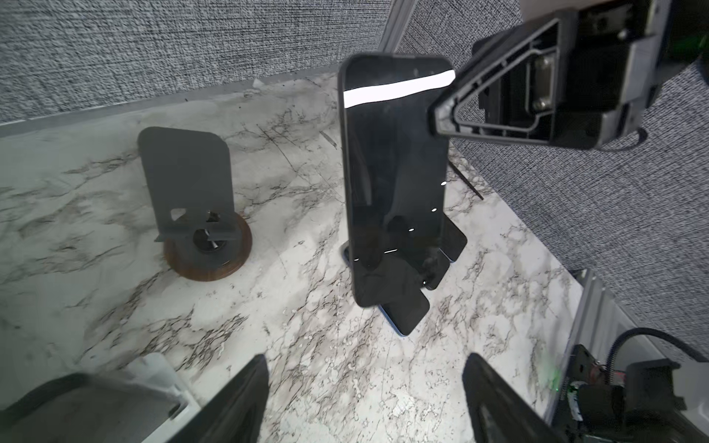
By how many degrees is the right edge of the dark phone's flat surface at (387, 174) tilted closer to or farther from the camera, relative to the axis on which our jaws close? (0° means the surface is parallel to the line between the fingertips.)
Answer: 19° farther.
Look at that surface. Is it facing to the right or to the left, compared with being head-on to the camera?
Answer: Right.
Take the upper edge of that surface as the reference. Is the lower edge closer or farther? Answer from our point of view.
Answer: Farther.
